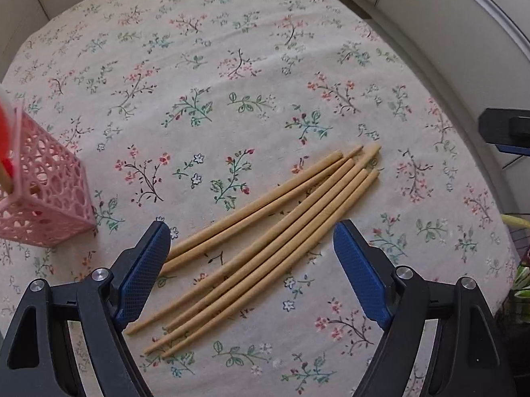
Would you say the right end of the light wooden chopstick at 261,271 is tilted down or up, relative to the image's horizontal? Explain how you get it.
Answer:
Ends: right 366,171; left 144,353
Result: up
